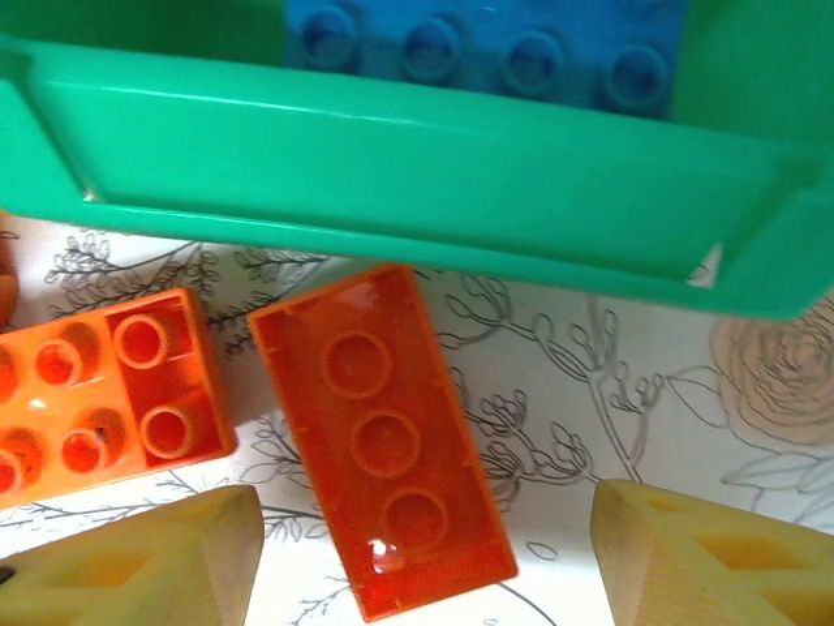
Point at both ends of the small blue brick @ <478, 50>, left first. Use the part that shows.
<285, 34> and <678, 69>
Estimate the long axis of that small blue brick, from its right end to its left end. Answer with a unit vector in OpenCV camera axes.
x=-0.99, y=-0.11, z=0.04
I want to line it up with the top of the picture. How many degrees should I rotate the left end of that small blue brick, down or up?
turn it down by 5 deg
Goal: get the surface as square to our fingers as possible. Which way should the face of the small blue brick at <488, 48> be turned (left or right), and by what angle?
turn it right by 3 deg
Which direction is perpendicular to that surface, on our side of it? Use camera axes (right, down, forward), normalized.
x=-0.05, y=0.15, z=-0.99
